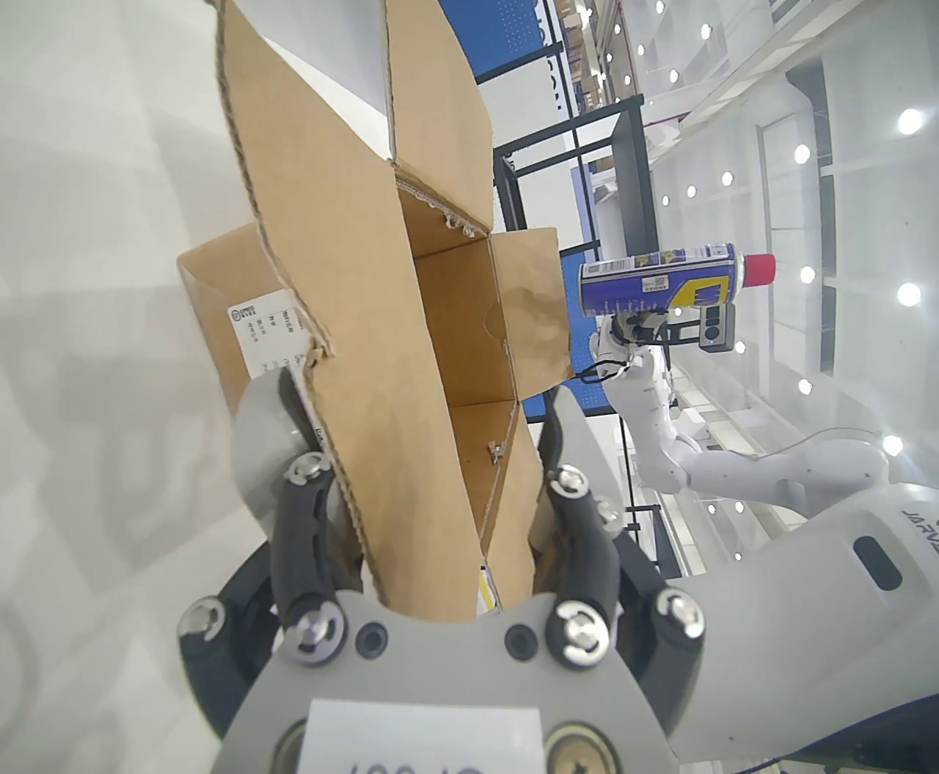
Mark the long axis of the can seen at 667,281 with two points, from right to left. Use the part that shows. 775,266 and 579,295
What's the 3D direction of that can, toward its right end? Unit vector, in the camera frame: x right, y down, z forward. (0.90, -0.05, -0.43)
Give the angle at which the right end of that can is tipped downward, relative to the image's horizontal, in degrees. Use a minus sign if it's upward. -8
